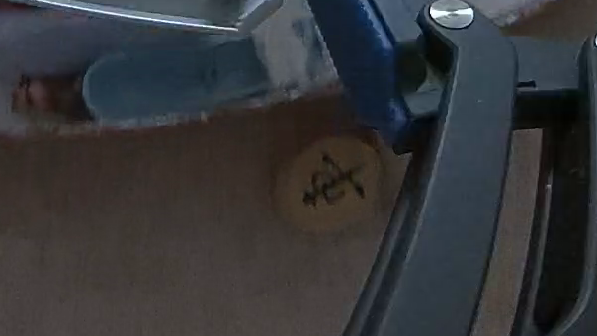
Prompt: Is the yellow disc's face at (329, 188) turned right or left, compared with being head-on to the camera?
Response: Right.

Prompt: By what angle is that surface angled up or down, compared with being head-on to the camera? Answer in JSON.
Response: {"direction": "down", "degrees": 4}

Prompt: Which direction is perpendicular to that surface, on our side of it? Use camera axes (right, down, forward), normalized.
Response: (0.32, 0.03, -0.95)

